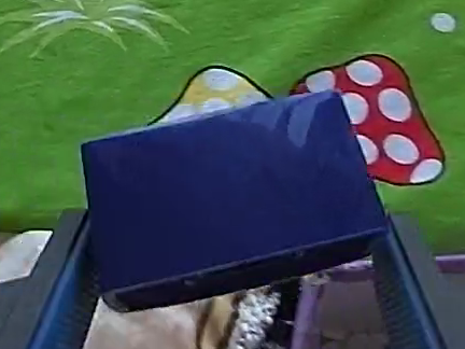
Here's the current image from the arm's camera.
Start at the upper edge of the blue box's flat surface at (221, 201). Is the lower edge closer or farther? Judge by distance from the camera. closer
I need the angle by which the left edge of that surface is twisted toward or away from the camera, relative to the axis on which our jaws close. away from the camera by 1 degree
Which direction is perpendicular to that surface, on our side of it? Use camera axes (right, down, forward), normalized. x=-0.02, y=-0.35, z=-0.94
